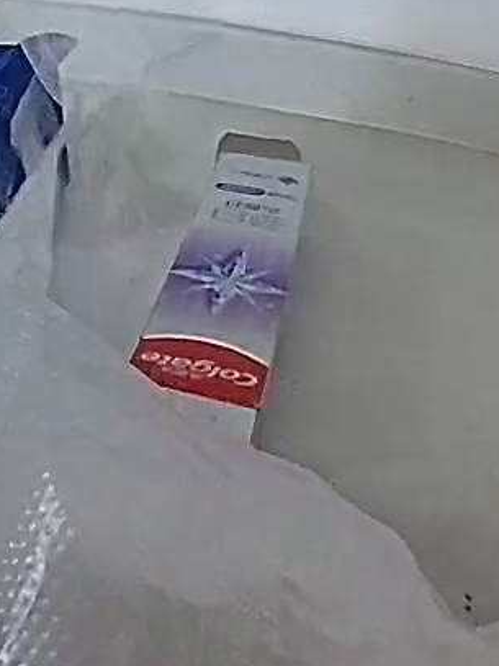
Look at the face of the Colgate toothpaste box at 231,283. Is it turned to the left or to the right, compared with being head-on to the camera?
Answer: Right
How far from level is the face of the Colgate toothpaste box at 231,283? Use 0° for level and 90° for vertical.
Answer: 1 degree
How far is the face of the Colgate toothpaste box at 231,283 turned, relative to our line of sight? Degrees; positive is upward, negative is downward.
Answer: 60
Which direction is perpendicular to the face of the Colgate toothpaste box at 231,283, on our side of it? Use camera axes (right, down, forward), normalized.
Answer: (0.14, -0.84, -0.53)
